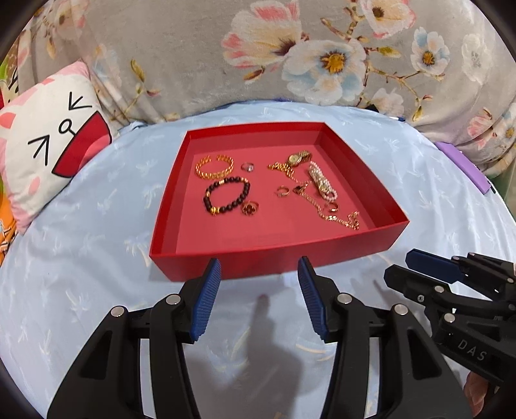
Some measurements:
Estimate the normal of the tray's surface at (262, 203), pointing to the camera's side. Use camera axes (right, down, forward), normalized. [0.00, -0.68, -0.74]
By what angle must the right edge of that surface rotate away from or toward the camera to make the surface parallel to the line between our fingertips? turn it 1 degree away from the camera
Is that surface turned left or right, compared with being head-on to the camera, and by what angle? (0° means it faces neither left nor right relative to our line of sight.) 1 degree right
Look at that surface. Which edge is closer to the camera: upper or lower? lower
